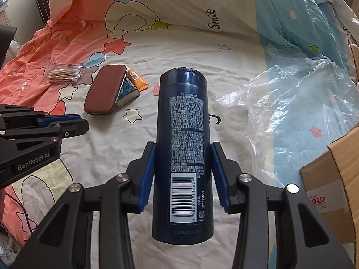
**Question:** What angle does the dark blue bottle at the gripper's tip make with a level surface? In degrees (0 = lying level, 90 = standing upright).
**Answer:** 6 degrees

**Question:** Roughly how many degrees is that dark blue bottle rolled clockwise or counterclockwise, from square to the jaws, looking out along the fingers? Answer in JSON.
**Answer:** {"direction": "counterclockwise", "degrees": 1}

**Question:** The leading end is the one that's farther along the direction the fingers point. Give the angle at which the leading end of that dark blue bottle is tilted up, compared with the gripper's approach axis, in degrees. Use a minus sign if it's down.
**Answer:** 46

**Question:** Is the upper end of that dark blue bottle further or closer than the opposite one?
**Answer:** further

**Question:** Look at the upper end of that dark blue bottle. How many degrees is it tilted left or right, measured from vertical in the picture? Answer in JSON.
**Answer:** {"direction": "left", "degrees": 1}

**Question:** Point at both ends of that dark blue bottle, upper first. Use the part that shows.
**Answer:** (180, 67) and (183, 244)

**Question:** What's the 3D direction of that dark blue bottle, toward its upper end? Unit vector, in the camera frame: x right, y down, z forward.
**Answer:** x=-0.01, y=-0.94, z=0.33

